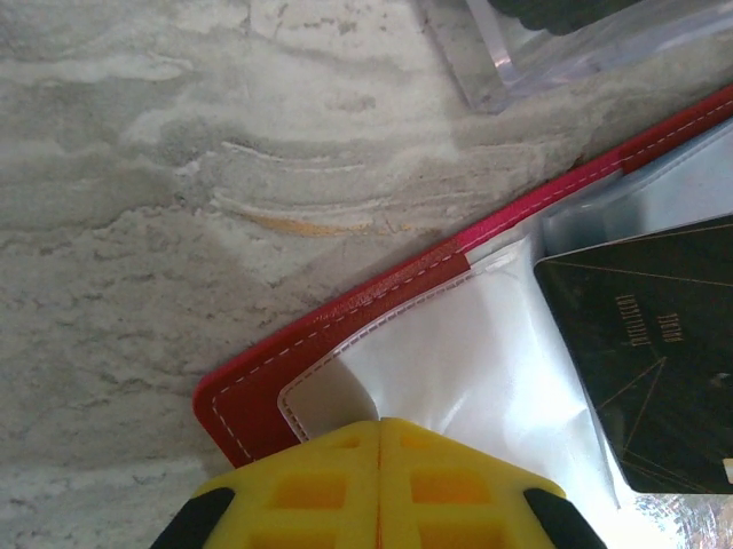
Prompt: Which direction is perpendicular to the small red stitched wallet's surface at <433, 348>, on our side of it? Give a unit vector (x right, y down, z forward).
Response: x=0.31, y=0.20, z=-0.93

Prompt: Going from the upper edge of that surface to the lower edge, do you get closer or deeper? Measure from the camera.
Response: deeper

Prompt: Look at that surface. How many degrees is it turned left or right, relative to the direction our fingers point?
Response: right by 20°

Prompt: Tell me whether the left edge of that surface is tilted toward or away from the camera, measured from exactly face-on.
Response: toward

